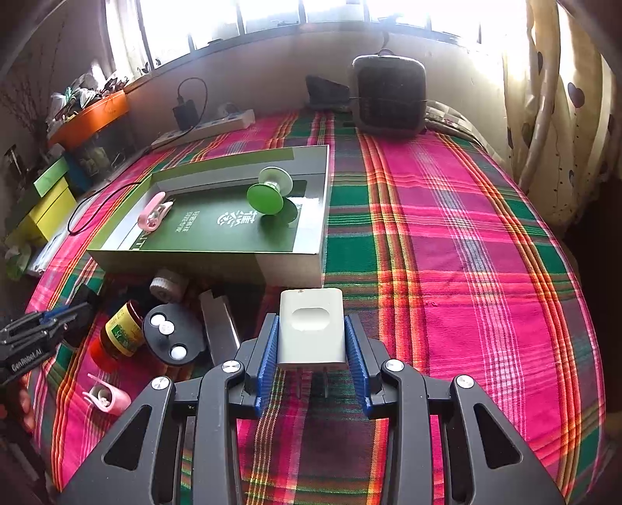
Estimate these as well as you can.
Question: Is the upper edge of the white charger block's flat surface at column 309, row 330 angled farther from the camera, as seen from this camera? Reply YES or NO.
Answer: YES

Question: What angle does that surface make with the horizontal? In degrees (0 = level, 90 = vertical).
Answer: 6 deg.

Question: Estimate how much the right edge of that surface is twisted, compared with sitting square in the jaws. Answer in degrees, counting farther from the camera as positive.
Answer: -4

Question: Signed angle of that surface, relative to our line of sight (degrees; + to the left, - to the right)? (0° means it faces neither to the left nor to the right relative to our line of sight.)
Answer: 4

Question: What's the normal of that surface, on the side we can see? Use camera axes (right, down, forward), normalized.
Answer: x=-0.06, y=-0.60, z=-0.80

